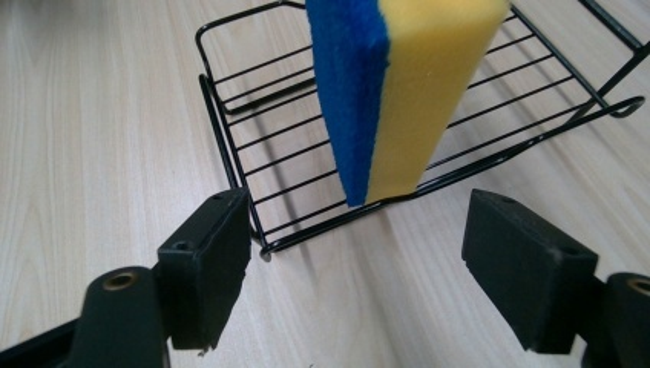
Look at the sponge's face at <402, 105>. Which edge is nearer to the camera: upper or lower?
upper
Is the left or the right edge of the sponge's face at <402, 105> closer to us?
left
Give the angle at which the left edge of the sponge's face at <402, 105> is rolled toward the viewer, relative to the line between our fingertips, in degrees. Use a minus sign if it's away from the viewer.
10
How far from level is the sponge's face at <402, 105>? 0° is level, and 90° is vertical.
89 degrees
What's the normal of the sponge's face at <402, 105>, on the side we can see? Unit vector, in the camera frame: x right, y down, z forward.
(0.17, 0.88, -0.43)
